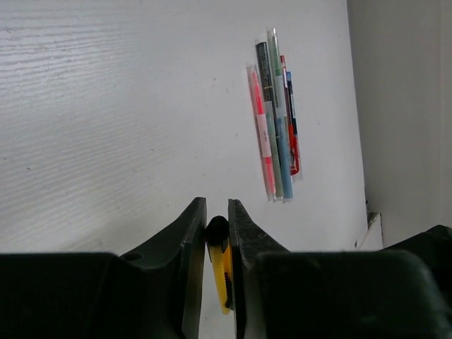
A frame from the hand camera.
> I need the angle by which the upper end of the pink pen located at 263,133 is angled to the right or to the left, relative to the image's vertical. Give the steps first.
Ends: upper 252,65; lower 273,198
Result: 9° left
